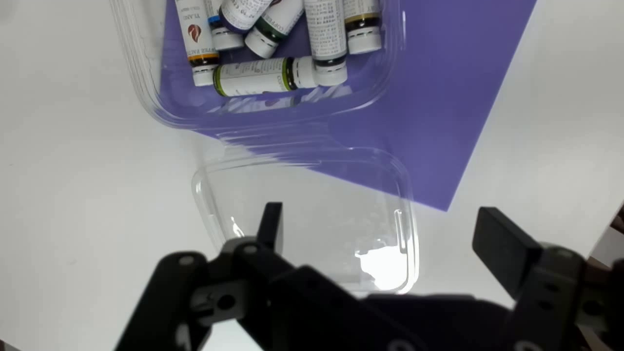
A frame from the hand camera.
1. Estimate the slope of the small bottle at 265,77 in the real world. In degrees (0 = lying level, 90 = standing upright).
1 degree
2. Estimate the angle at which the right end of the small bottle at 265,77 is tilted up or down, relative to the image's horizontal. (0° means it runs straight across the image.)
up by 6 degrees
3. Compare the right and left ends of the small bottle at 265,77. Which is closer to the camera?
right
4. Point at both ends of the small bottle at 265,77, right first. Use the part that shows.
316,71 and 213,82
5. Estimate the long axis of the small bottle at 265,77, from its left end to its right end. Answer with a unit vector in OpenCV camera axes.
[0.95, -0.02, -0.30]
